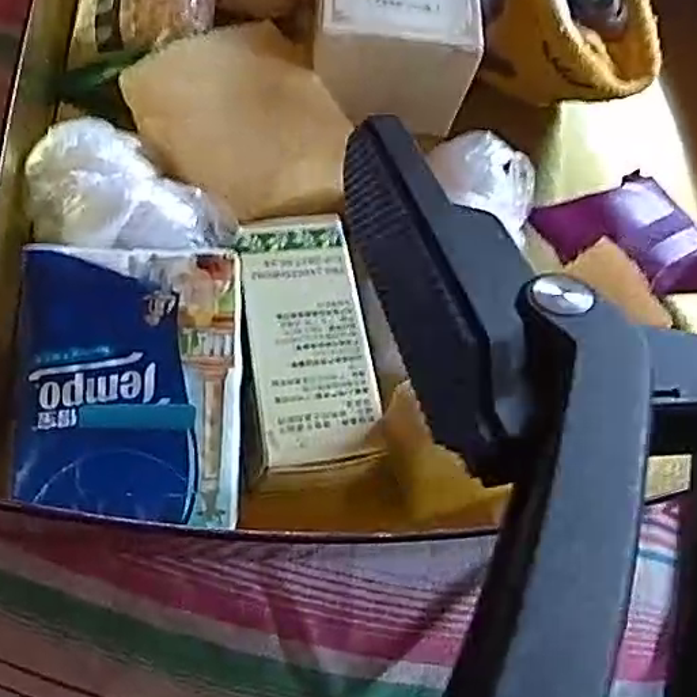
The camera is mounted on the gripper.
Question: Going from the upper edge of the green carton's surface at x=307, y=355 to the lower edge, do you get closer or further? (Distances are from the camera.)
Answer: Closer.

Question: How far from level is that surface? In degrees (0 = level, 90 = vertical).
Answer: 4 deg.

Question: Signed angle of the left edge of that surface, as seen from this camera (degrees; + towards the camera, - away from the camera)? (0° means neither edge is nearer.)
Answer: 12

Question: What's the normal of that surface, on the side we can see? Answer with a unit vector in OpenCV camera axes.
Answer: x=0.24, y=-0.39, z=-0.89

